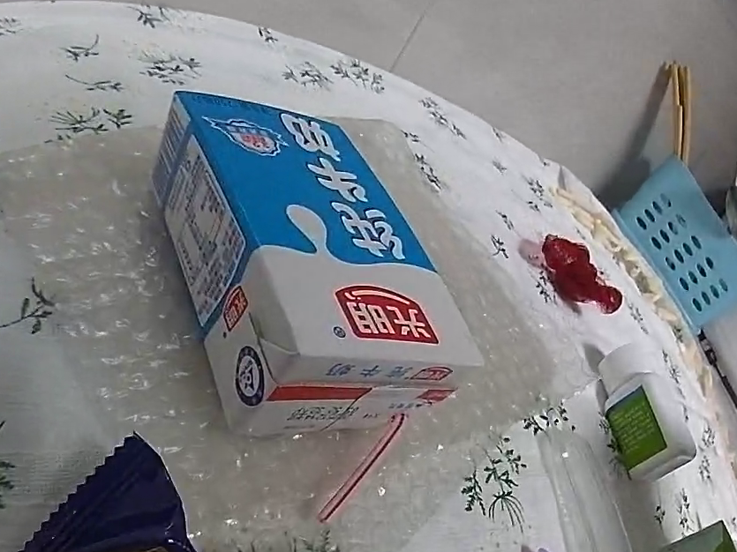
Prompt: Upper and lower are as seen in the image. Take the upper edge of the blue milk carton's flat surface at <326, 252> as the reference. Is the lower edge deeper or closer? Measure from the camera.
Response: Closer.

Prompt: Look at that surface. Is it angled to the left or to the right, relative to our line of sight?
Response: Right.

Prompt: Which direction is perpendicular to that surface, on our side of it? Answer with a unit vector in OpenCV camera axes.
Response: [0.54, -0.64, -0.55]

